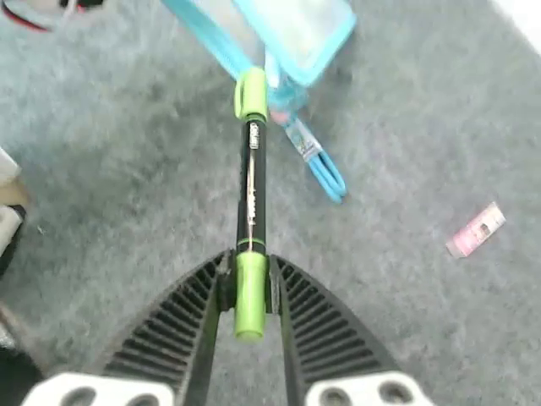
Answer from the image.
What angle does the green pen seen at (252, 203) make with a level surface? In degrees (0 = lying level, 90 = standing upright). 18 degrees.
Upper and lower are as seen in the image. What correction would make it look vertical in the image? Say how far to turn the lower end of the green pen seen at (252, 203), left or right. Turn it right by 1 degree.
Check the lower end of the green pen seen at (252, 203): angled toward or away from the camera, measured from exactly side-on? Toward.
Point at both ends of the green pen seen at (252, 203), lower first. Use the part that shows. (249, 339) and (255, 67)
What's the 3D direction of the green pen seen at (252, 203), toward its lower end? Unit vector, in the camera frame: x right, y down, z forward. x=0.01, y=0.85, z=-0.53
